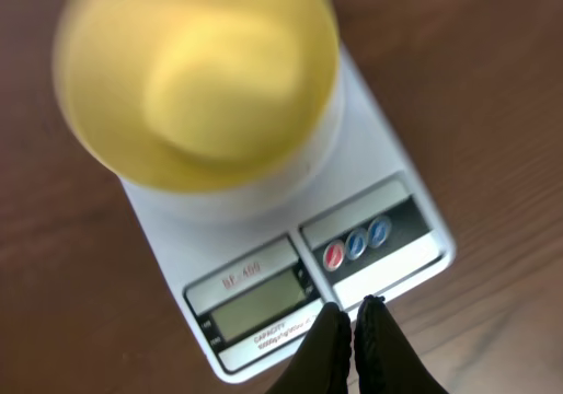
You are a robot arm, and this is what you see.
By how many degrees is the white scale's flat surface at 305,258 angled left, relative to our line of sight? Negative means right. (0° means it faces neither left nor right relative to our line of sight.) 5
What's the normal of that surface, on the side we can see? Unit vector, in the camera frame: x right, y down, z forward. (-0.15, -0.06, -0.99)
